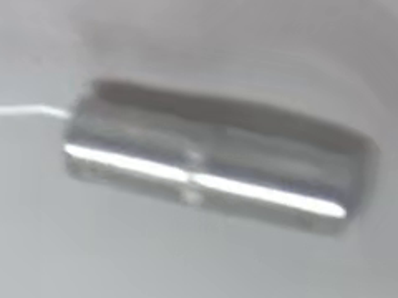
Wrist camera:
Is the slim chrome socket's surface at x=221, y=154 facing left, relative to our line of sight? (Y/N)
Y

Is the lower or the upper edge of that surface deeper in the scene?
the lower edge

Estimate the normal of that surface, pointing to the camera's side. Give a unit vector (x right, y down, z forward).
[-0.21, 0.13, -0.97]

